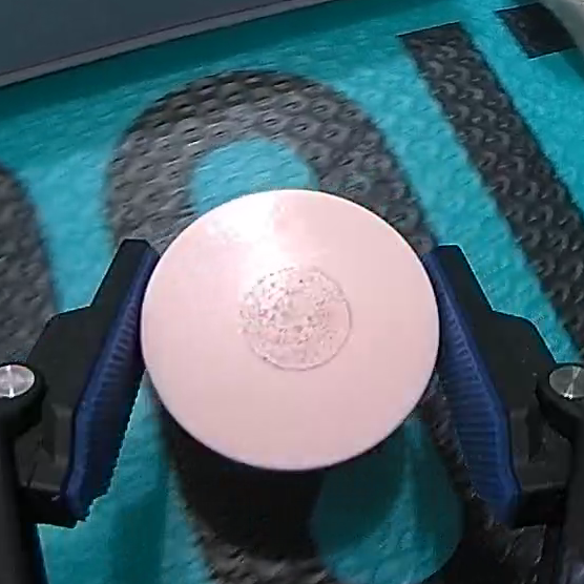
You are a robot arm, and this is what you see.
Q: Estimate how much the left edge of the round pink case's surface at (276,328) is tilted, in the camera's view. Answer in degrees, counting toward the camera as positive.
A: 2
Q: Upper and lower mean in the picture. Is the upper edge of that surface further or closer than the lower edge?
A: Further.
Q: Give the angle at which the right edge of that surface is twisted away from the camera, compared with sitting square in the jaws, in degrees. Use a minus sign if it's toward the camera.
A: 1
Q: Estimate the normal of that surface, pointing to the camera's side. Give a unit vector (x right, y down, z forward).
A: (0.05, -0.29, -0.95)
